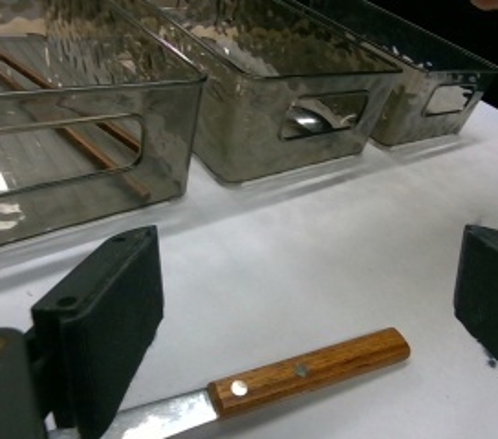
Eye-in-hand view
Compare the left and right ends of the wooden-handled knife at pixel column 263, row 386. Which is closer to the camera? left
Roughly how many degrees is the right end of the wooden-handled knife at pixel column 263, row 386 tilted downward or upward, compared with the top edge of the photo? up by 17°
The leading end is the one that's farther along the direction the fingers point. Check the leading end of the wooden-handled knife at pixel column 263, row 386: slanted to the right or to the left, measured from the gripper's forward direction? right
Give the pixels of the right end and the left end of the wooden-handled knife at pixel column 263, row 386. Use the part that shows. column 407, row 341 and column 103, row 435
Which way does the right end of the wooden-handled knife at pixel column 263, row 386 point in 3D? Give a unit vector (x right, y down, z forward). x=0.91, y=-0.08, z=0.41
